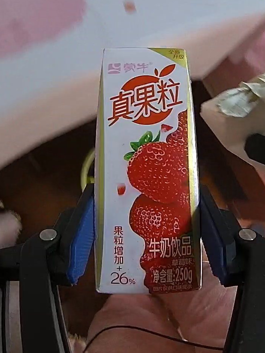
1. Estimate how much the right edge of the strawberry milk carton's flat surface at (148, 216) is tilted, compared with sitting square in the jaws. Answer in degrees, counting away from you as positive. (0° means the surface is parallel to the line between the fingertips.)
2
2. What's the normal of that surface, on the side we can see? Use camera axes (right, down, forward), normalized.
[-0.01, -0.14, -0.99]
